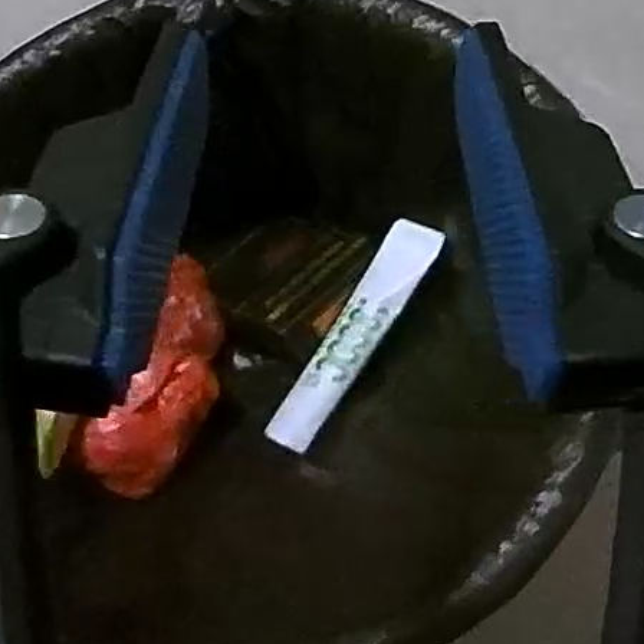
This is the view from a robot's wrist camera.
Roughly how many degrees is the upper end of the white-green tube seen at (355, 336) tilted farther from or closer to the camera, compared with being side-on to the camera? 6 degrees farther from the camera.
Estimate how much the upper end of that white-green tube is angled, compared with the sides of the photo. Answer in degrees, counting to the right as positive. 33
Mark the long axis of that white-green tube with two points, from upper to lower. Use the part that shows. (426, 223) and (280, 446)
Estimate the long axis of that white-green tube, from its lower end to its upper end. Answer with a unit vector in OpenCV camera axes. (0.53, -0.84, 0.10)
